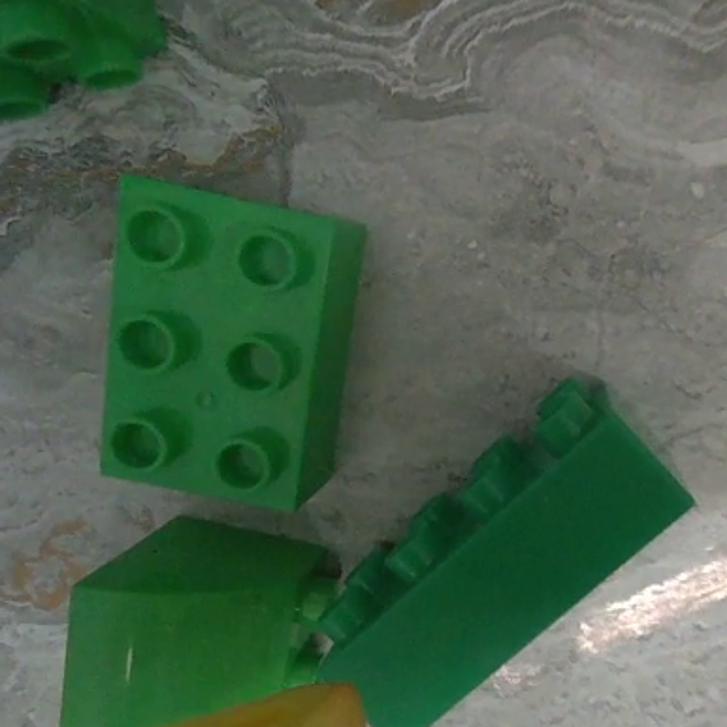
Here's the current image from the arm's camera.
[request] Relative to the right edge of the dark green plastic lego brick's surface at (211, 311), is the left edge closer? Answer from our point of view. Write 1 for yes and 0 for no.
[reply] 0
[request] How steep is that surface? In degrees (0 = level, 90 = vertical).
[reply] 1 deg.
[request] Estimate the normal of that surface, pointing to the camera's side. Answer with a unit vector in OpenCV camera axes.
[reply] (-0.26, 0.13, -0.96)
